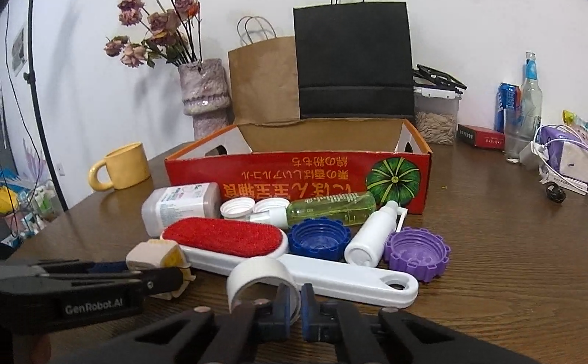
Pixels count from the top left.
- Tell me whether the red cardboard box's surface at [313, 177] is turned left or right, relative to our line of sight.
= Left.
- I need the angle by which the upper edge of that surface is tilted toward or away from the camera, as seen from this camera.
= 23 degrees toward the camera.
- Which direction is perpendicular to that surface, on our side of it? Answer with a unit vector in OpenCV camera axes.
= [-0.24, 0.40, -0.88]
